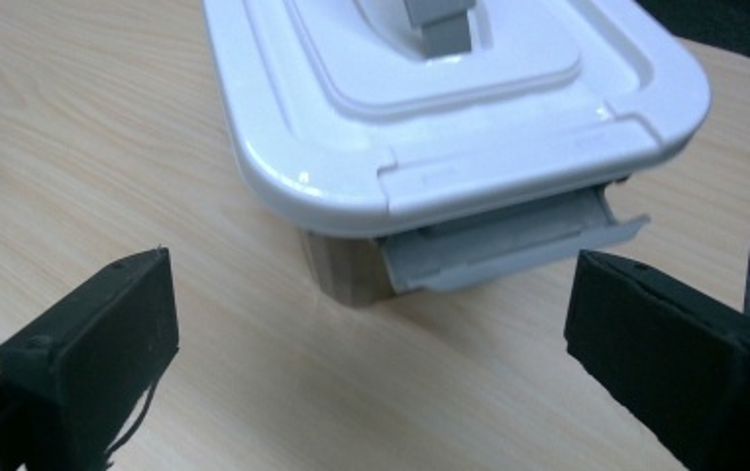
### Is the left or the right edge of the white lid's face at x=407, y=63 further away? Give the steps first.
Normal (right, down, forward): [0.09, -0.50, -0.86]
Result: Right

